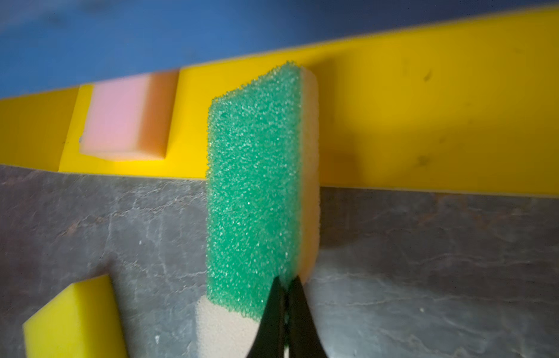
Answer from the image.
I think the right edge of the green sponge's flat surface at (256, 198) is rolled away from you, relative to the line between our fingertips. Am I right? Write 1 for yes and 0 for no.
0
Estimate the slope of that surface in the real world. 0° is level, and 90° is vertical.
16°
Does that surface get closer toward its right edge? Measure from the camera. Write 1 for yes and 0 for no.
1
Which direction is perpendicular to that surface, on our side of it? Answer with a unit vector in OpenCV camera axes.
(-0.56, -0.11, -0.82)
